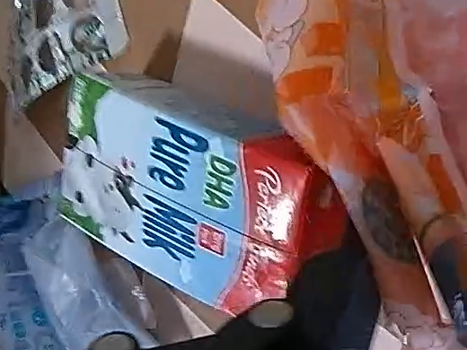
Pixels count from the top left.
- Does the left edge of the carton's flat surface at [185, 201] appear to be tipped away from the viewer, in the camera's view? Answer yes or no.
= yes
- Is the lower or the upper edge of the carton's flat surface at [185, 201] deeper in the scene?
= lower
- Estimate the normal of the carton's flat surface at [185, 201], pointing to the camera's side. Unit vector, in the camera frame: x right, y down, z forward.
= (-0.52, 0.20, -0.83)
